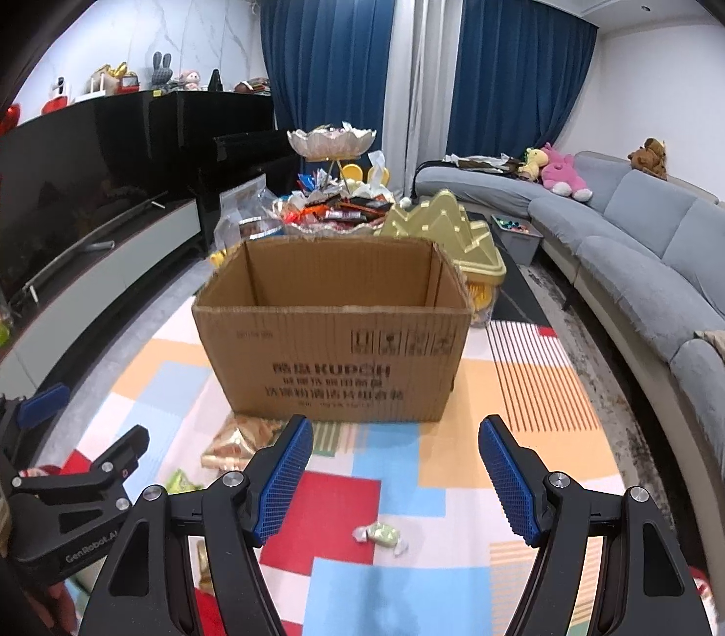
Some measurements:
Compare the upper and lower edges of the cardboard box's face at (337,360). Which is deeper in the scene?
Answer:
Lower.
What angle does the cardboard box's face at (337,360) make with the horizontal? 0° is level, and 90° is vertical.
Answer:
87°.
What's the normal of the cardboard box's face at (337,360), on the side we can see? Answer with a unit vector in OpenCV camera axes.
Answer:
x=-0.02, y=0.61, z=-0.79
